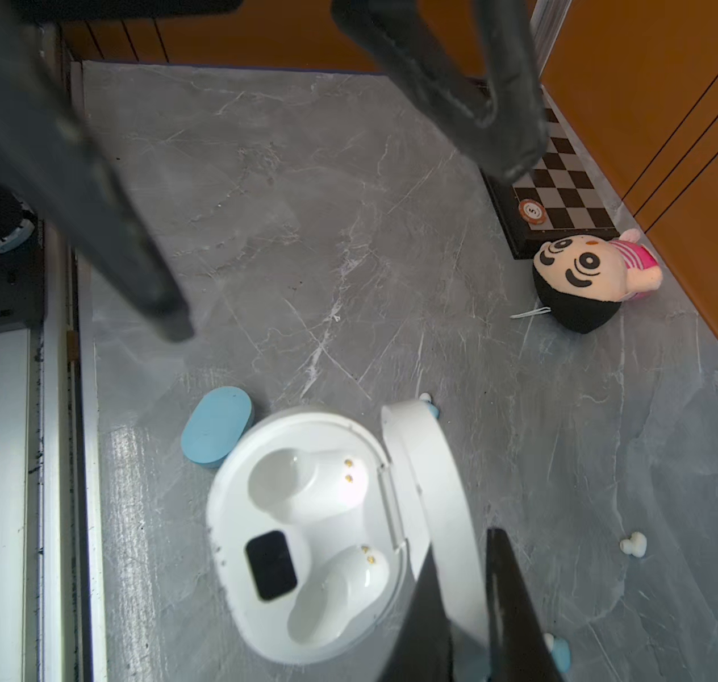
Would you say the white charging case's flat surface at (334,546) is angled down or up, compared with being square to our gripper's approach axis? up
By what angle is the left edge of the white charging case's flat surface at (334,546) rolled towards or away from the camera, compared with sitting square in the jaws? towards the camera by 24 degrees
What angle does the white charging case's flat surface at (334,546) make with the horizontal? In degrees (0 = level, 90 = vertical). 30 degrees
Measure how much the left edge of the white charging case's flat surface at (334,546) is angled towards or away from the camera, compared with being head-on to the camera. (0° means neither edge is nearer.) towards the camera by 8 degrees
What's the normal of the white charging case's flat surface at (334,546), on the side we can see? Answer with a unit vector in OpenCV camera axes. (0.14, 0.03, -0.99)
